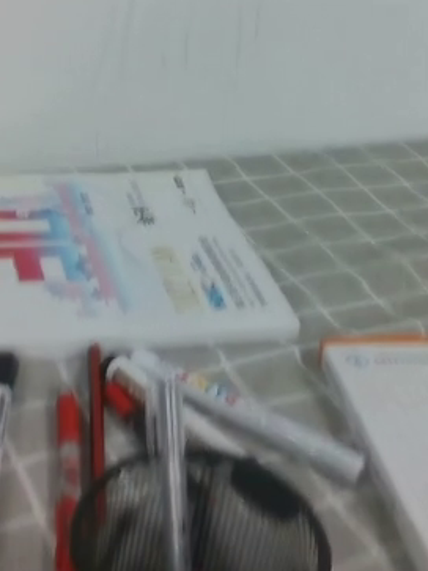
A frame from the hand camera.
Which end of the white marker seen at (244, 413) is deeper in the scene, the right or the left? left
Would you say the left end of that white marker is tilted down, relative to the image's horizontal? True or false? false
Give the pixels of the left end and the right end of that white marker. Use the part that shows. (132, 354) and (361, 475)
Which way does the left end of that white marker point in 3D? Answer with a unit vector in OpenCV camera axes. x=-0.84, y=-0.39, z=0.38
